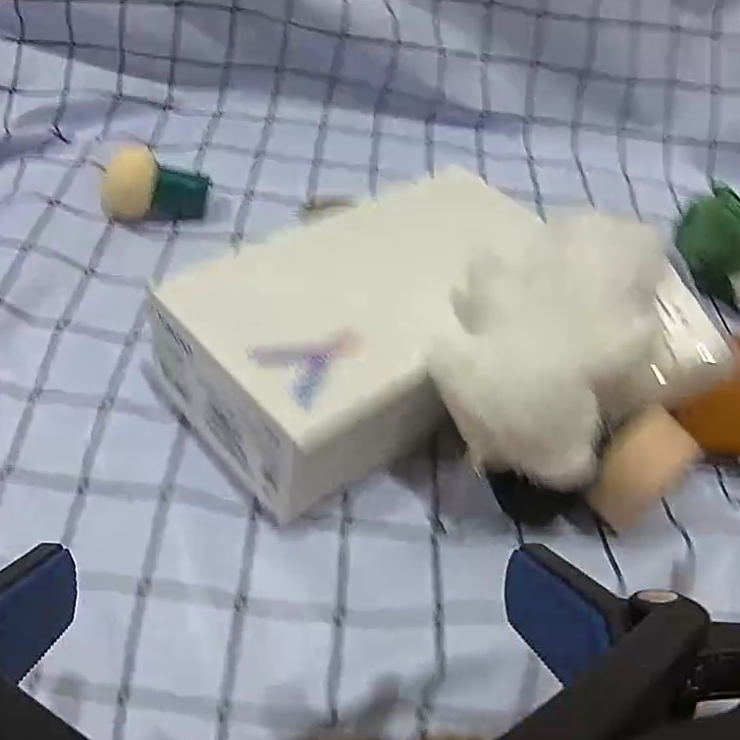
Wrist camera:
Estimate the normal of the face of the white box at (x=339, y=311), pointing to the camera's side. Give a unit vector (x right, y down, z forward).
x=0.17, y=-0.67, z=-0.72
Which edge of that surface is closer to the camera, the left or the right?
left
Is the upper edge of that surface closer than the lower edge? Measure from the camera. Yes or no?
no
